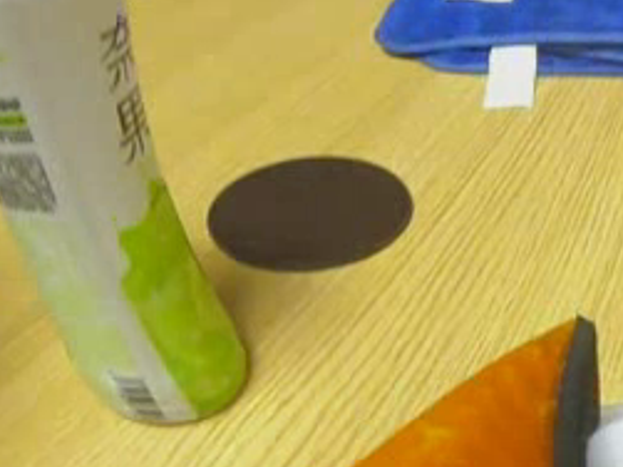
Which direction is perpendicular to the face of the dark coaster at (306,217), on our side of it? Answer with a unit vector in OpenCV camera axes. x=-0.16, y=-0.79, z=-0.59
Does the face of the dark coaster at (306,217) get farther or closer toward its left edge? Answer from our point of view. Farther
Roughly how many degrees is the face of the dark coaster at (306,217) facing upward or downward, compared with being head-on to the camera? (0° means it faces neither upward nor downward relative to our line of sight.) 55° upward
